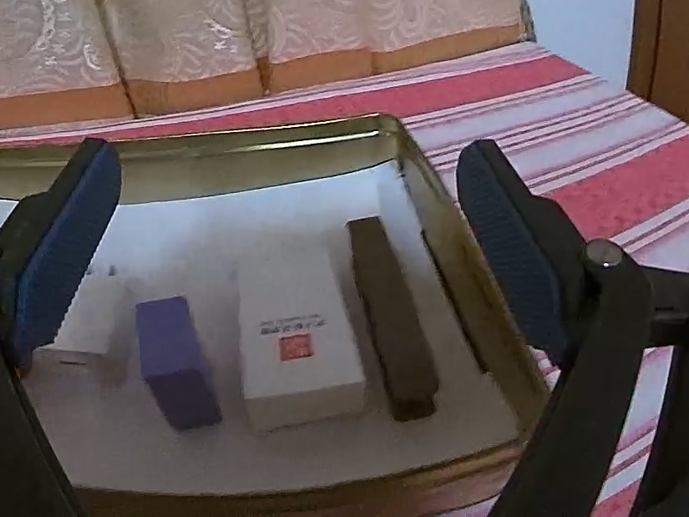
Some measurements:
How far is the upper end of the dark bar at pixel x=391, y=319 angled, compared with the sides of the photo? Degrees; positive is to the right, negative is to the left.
-16
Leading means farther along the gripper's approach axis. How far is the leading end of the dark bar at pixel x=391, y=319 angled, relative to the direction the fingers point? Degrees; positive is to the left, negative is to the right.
3
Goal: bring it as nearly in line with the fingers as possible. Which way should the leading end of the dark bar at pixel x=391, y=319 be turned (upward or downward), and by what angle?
Turn it down by 1 degree
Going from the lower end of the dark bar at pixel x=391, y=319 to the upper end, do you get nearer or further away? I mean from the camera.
Further away
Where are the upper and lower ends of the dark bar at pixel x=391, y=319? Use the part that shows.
x=361, y=217 and x=419, y=418
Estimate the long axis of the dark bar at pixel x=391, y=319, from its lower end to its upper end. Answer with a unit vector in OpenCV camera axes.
[-0.16, -0.69, 0.70]
